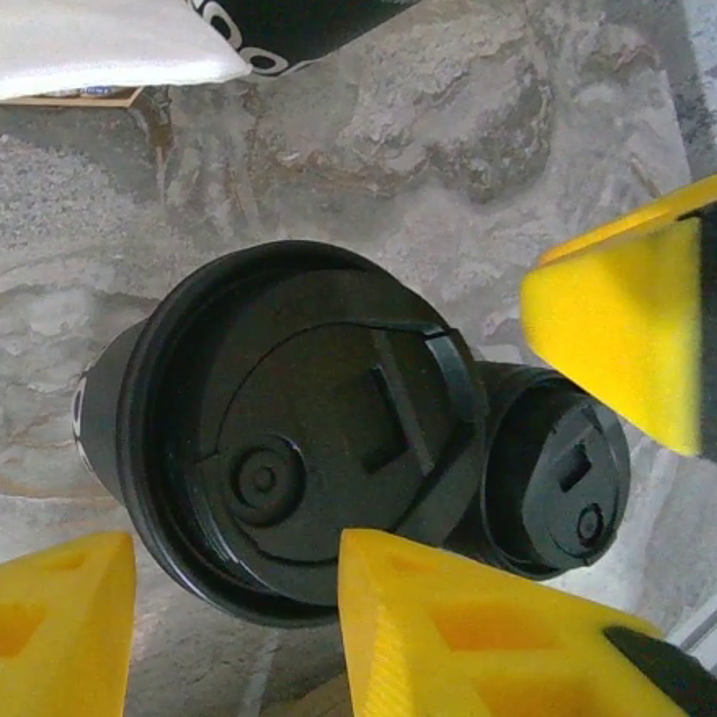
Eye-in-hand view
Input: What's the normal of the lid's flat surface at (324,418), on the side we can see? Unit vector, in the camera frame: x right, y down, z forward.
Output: [0.60, -0.02, -0.80]
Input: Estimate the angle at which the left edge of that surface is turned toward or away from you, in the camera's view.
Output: 34 deg toward.
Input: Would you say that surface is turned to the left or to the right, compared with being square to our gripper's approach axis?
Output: Right.
